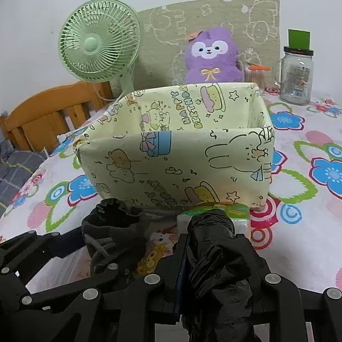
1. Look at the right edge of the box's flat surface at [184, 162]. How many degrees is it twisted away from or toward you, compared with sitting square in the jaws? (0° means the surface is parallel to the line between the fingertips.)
4° toward
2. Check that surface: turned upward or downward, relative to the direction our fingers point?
down
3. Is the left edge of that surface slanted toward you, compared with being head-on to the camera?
no
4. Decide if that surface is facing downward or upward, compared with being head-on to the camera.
down
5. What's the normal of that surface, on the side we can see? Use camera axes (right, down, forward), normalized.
x=-0.21, y=0.66, z=-0.72
